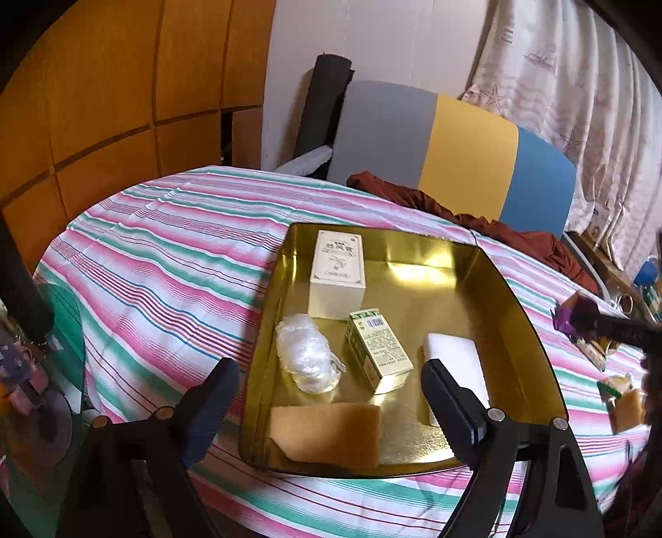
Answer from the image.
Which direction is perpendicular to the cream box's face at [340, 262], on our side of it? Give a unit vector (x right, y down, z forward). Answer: [0.13, -0.78, -0.61]
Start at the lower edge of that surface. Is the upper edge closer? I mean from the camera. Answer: nope
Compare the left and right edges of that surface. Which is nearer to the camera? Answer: left
